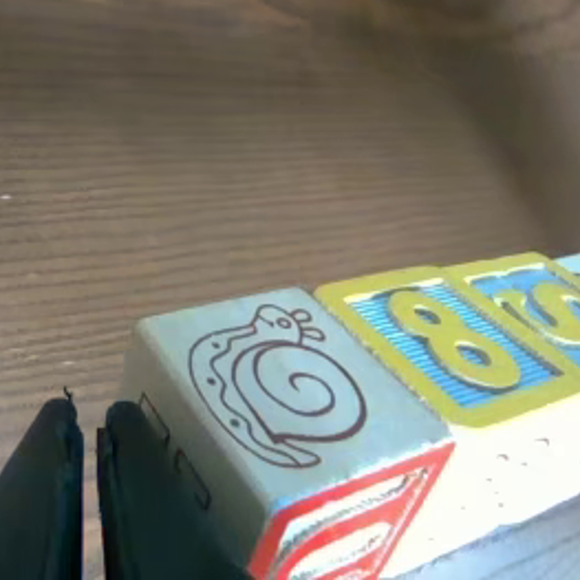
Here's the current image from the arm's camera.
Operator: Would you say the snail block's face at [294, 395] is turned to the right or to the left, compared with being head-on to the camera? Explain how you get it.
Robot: Normal (right, down, forward): (0.31, -0.75, -0.58)
Result: to the right
